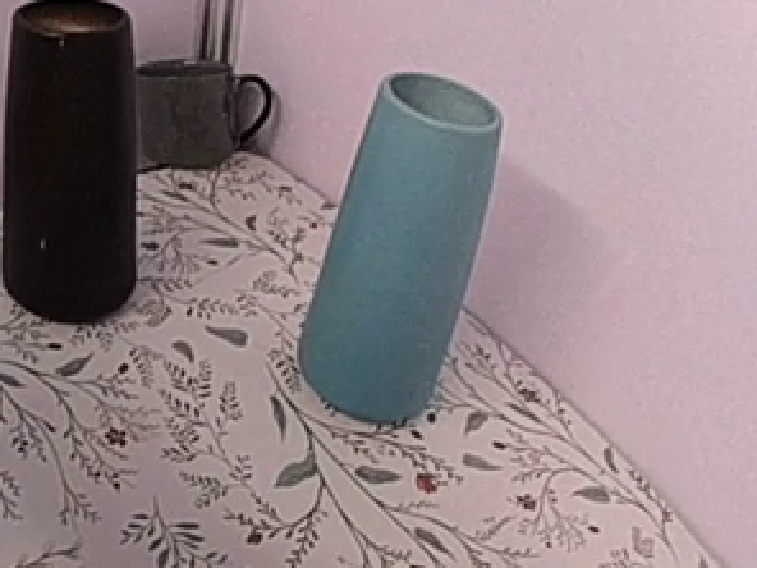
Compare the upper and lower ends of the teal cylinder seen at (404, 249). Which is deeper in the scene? Lower
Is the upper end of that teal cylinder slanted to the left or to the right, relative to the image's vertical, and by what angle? 15 deg right
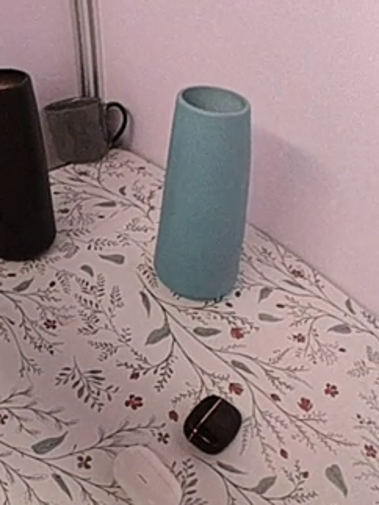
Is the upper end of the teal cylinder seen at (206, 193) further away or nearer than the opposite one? Nearer
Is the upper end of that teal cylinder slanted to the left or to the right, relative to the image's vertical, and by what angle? 8 deg right
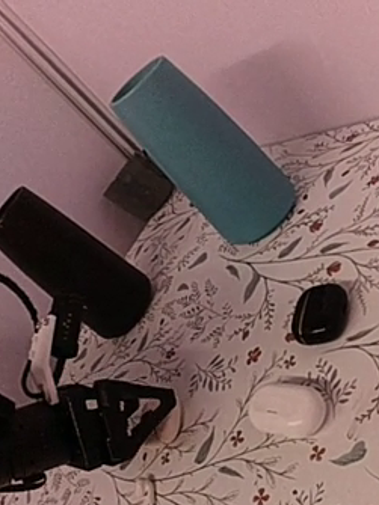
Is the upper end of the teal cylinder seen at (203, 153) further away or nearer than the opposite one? Nearer
